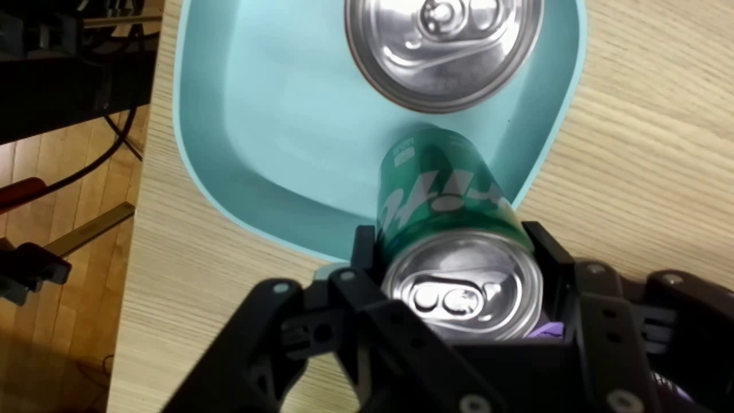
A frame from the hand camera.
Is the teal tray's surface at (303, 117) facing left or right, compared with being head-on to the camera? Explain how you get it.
Normal (right, down, forward): [-0.08, 0.37, -0.93]
Result: left
